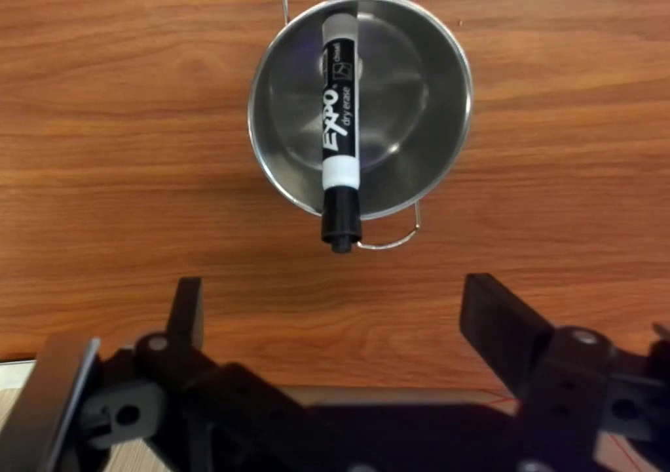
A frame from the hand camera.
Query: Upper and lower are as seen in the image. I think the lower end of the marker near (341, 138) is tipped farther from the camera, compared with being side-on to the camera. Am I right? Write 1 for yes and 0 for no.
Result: 0
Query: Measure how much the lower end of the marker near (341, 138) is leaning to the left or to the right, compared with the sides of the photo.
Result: 0°.
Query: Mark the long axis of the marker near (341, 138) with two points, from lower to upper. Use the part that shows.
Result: (341, 252) and (341, 12)
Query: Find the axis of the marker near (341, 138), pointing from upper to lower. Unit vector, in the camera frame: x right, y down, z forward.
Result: (-0.01, 0.94, -0.34)
